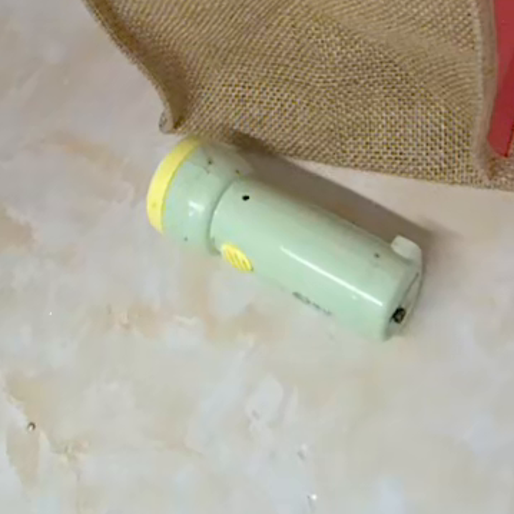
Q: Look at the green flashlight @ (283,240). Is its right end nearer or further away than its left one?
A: Nearer
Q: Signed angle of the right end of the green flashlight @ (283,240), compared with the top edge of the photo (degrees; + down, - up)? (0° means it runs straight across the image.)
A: 28
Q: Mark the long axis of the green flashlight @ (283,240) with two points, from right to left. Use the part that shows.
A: (412,309) and (156,171)
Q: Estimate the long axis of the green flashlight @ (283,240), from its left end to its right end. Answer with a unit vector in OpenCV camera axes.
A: (0.82, 0.42, -0.38)
